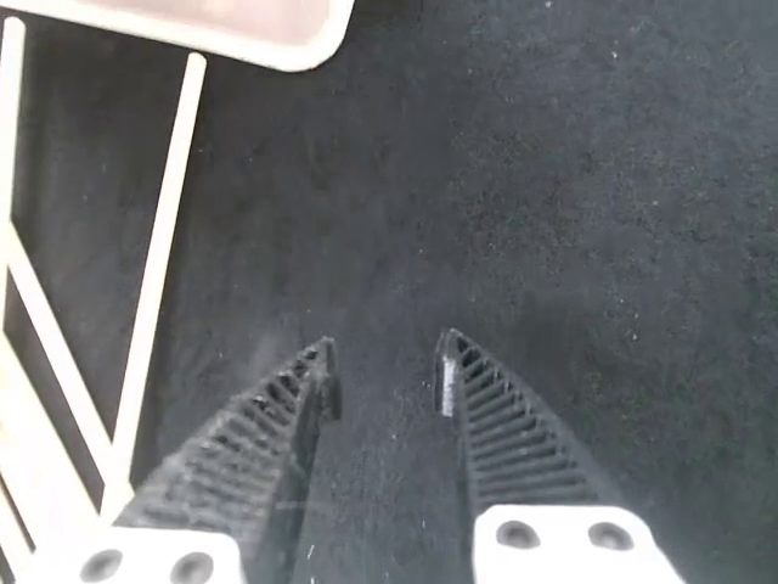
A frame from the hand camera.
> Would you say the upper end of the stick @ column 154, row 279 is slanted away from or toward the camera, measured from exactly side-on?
Away
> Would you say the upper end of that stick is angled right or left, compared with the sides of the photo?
Right
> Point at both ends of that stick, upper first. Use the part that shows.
column 196, row 53 and column 109, row 515
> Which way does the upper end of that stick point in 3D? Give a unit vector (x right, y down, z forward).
(0.11, -0.98, 0.16)
